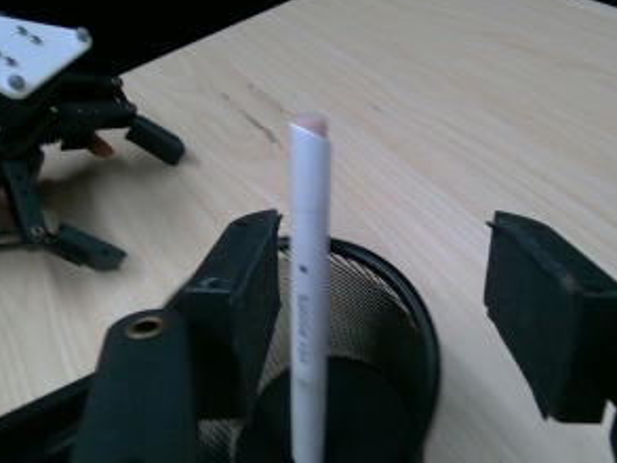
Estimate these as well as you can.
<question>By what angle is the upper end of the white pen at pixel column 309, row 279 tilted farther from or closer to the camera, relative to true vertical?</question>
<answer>23 degrees farther from the camera</answer>
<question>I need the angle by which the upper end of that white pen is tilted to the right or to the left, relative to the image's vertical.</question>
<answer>1 degree to the right</answer>
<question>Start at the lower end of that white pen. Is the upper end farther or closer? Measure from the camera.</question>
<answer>closer</answer>
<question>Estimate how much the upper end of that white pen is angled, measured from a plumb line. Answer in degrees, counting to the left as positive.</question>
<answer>-18</answer>
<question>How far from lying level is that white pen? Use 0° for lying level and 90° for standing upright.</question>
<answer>62 degrees</answer>
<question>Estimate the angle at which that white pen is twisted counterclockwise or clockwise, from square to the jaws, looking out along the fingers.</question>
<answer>2 degrees clockwise</answer>
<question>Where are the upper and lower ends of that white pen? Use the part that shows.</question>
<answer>column 312, row 114 and column 306, row 462</answer>
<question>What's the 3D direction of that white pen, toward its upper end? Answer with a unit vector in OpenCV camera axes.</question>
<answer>(0.01, -0.91, -0.41)</answer>
